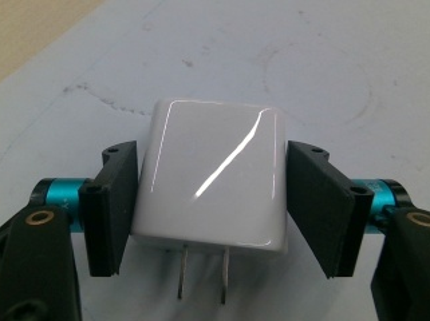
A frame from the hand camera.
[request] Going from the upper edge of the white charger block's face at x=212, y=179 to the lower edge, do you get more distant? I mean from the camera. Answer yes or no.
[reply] No.
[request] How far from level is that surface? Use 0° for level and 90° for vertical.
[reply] 2°.
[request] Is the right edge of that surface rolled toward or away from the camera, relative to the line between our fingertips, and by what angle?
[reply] Toward by 1°.
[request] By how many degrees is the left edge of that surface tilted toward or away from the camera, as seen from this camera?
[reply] Toward by 4°.
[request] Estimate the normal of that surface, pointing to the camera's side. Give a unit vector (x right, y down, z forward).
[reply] [0.07, -0.39, -0.92]
